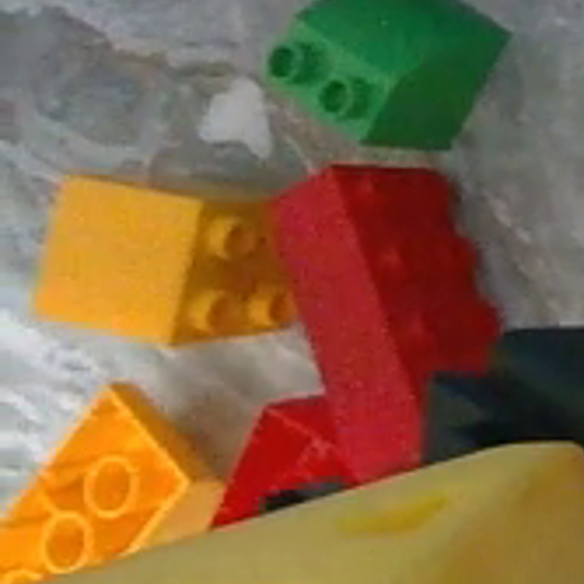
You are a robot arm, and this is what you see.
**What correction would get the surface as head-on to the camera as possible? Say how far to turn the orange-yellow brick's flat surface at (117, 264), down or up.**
Turn it up by 1°.

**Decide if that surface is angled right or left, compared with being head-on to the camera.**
Left.

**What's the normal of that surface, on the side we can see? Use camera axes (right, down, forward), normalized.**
(-0.68, 0.04, -0.73)

